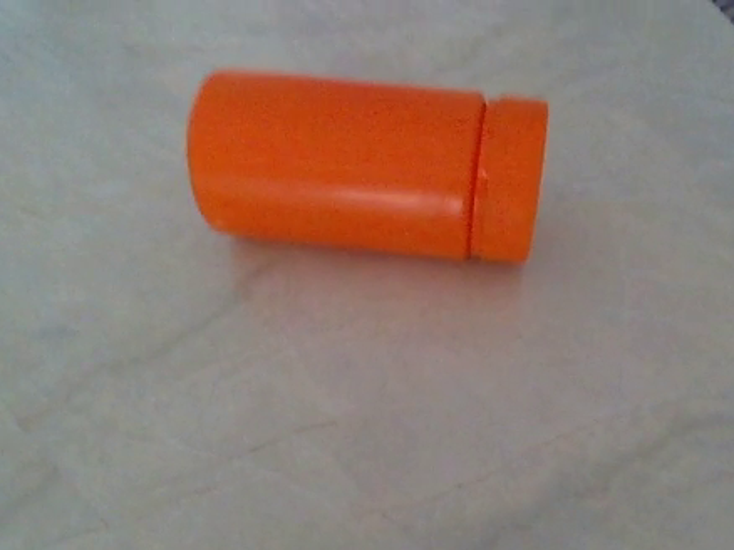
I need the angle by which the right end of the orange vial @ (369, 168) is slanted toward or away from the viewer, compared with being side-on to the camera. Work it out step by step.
Ends: right (539, 191); left (188, 146)
Axis, left to right (right, down, forward): x=0.97, y=0.13, z=-0.23
Result: Toward the viewer by 15°.
